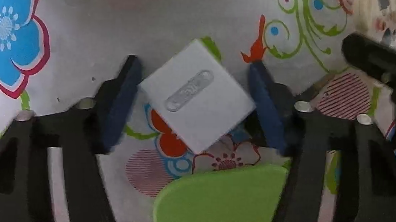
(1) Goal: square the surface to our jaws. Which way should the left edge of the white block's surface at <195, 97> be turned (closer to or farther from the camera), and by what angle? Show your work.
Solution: Normal (right, down, forward): [0.06, 0.19, -0.98]
Line between the fingertips: [1.00, -0.01, 0.04]
Result: turn it farther from the camera by 1°
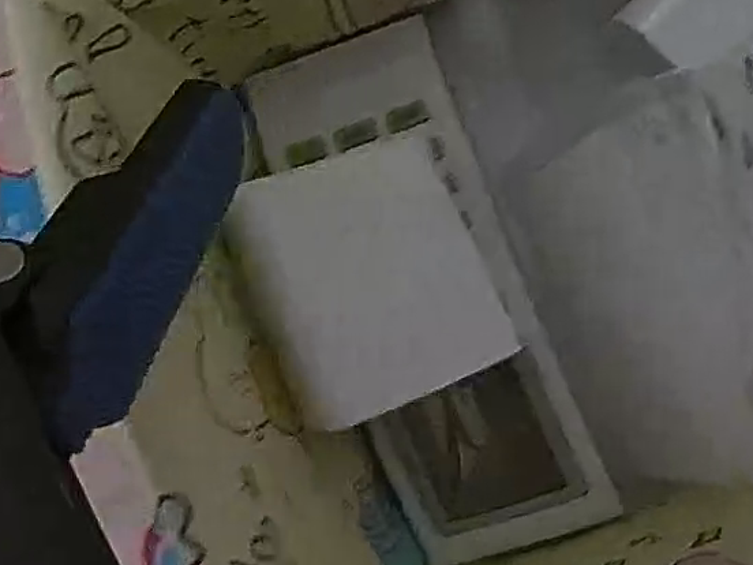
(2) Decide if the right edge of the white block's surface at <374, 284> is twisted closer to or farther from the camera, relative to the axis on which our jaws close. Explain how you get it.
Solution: Normal (right, down, forward): [0.24, -0.08, -0.97]
Line between the fingertips: [0.99, 0.05, -0.16]
Result: farther from the camera
